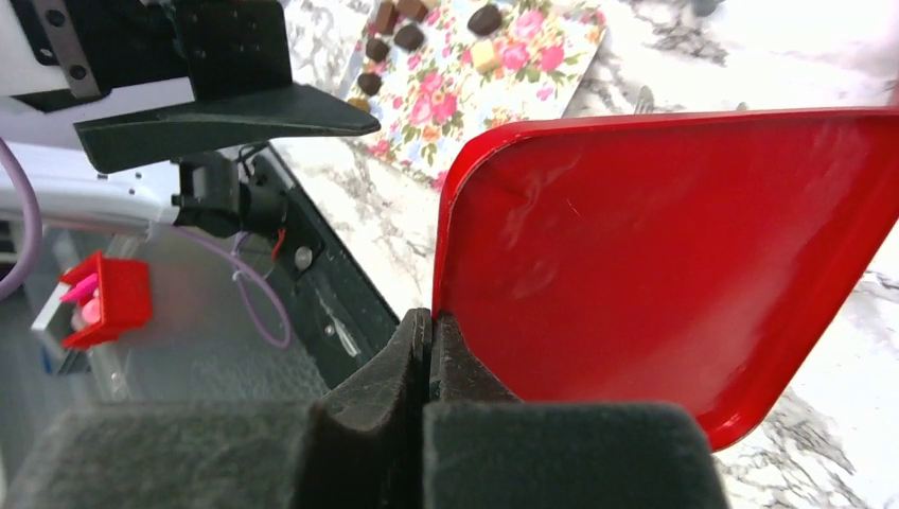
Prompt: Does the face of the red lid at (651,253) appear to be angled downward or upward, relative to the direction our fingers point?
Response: Up.

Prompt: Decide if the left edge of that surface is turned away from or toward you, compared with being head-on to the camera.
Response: Toward.

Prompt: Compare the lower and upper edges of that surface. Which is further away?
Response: Lower.

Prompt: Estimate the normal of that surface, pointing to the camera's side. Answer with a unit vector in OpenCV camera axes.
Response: x=0.29, y=0.52, z=-0.80

